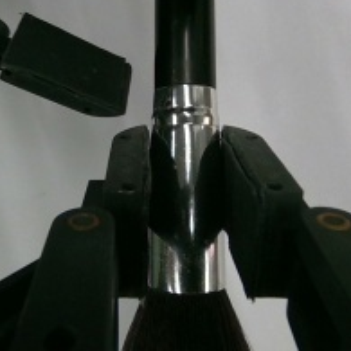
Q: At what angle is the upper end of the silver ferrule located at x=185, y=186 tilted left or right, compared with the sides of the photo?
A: Right by 1 deg.
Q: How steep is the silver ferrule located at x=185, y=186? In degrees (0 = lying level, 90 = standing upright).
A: 2 deg.
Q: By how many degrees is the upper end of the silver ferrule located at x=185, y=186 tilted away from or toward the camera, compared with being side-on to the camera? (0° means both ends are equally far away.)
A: Toward by 5 deg.
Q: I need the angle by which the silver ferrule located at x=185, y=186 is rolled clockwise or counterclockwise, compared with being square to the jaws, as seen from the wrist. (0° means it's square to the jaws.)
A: Clockwise by 1 deg.
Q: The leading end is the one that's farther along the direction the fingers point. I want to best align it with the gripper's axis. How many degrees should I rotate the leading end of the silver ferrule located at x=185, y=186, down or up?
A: Turn it down by 70 deg.
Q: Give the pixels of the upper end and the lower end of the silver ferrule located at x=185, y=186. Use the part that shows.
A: x=187, y=85 and x=183, y=293
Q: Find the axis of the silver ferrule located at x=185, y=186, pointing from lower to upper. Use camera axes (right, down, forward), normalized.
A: [0.02, -1.00, -0.06]
